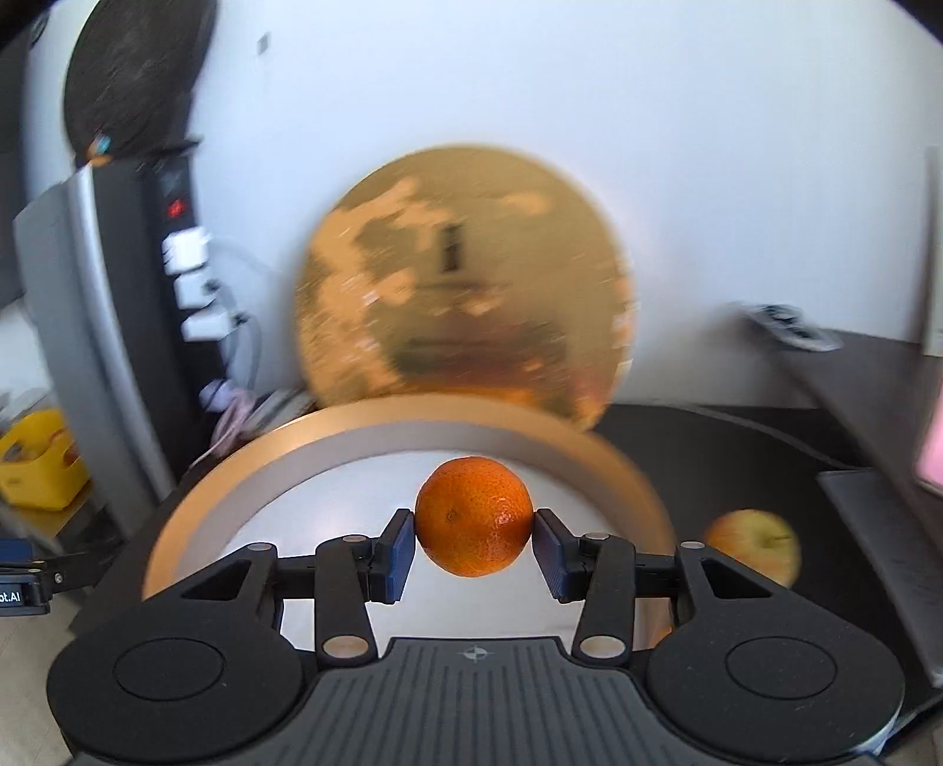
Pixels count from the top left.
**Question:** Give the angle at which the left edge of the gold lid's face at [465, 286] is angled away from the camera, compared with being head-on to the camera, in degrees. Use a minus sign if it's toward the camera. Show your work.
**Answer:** Normal (right, down, forward): x=-0.16, y=0.14, z=-0.98
Result: 10

